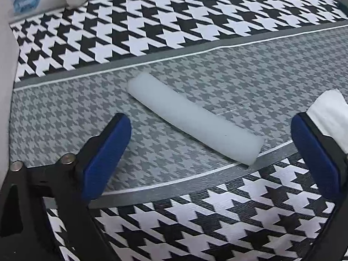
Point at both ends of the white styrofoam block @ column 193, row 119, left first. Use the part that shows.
column 130, row 79 and column 258, row 155
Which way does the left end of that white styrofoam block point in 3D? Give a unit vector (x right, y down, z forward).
(-0.80, -0.53, 0.28)
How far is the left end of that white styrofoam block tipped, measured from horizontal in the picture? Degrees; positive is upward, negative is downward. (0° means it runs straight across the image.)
31
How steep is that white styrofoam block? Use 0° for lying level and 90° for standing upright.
1°
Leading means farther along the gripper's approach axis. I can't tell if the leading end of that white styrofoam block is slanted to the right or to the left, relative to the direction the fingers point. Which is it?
left
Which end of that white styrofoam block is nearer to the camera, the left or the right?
right
